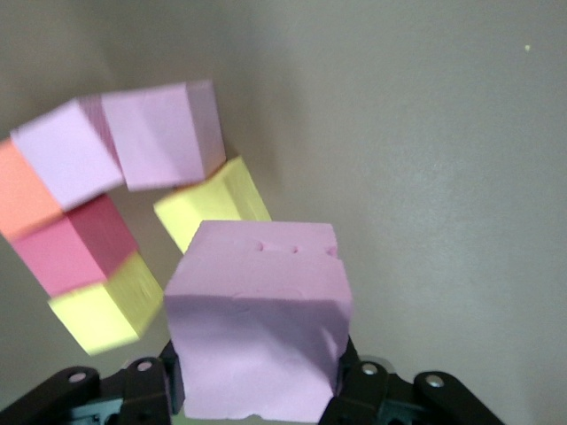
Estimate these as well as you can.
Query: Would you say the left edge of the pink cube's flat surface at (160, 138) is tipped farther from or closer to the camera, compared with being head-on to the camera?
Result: Farther
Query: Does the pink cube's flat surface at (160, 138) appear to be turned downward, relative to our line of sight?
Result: Yes
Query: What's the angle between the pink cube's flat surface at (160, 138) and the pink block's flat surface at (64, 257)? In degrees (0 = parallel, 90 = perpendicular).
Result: 2 deg
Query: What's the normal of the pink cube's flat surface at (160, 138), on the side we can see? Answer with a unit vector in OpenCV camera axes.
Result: x=-0.12, y=0.38, z=-0.92
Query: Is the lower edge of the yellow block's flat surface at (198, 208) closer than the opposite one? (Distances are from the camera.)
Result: No
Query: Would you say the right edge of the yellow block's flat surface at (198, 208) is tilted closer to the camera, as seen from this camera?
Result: Yes
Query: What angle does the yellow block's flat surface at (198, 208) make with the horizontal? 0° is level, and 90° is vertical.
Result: 2 deg
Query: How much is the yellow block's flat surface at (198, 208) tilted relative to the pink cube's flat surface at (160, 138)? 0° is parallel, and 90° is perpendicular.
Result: 2 deg
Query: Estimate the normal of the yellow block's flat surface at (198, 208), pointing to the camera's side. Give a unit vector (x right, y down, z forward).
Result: x=-0.11, y=0.42, z=-0.90
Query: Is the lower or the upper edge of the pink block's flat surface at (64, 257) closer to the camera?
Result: Upper
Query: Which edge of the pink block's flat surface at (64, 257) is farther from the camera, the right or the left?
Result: Left
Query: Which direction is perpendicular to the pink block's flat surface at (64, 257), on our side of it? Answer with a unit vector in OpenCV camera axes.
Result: x=-0.09, y=0.37, z=-0.93
